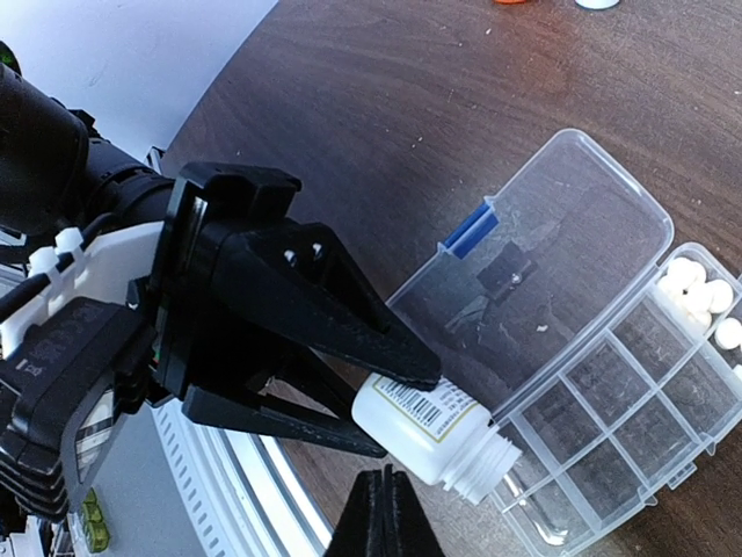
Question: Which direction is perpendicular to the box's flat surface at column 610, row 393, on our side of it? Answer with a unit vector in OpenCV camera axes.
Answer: (-0.56, -0.27, -0.78)

